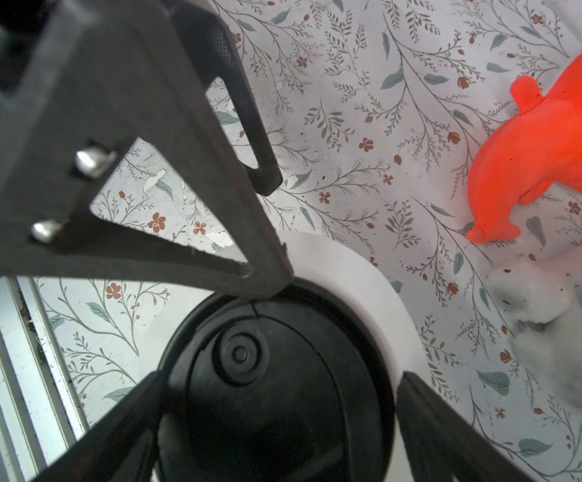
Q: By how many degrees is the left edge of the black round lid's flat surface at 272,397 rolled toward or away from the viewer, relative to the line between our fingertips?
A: 0°
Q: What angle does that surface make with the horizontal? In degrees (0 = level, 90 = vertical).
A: 2°
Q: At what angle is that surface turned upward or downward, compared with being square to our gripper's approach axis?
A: 38° upward
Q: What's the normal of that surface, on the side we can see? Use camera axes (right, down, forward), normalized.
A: [0.03, -0.18, -0.98]
